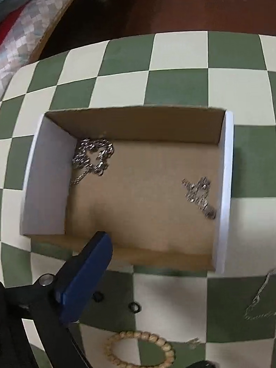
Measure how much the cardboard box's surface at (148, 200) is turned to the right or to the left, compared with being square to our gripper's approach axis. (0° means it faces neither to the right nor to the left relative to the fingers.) 1° left.
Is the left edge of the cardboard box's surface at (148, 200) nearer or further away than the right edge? Further away.
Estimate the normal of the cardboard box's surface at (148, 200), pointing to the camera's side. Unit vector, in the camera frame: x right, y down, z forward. (-0.30, -0.15, -0.94)
